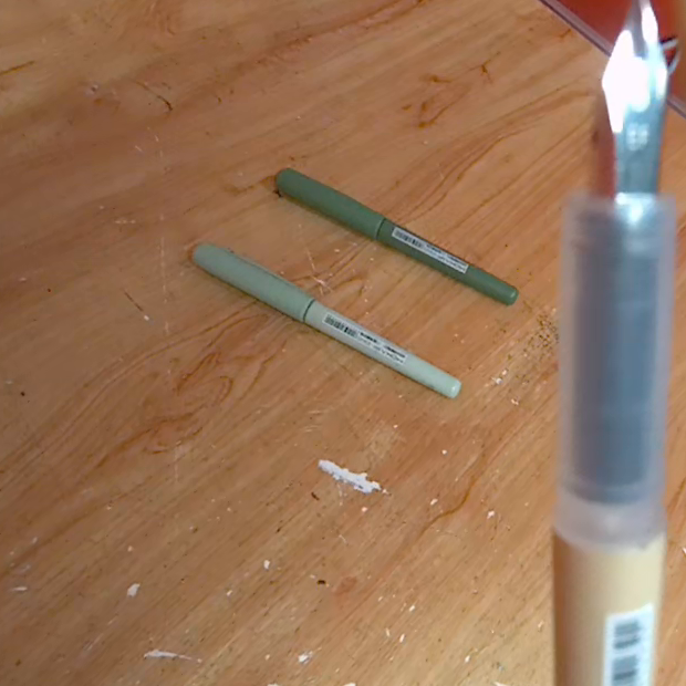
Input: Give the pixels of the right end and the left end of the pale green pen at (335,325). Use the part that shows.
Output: (459,392) and (195,248)
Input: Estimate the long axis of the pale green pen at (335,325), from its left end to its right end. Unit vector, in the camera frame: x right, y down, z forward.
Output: (0.87, 0.45, -0.19)
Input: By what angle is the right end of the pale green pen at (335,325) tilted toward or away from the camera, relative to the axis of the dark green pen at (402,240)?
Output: 0°
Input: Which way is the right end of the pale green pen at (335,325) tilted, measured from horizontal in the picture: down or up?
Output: down
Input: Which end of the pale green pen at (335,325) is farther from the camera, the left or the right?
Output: the left end
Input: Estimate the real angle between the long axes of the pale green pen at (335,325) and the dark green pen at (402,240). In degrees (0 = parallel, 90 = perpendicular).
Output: 2°
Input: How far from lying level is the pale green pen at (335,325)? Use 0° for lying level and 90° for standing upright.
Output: 2°
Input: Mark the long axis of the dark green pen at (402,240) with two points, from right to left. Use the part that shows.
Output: (516,299) and (276,175)
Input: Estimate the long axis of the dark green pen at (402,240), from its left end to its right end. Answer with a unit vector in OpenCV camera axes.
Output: (0.89, 0.42, -0.19)
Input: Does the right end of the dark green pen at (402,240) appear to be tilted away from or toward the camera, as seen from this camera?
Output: toward the camera
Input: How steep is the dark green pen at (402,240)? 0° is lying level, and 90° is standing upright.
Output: 1°
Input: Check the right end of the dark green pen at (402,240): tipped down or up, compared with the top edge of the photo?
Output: down
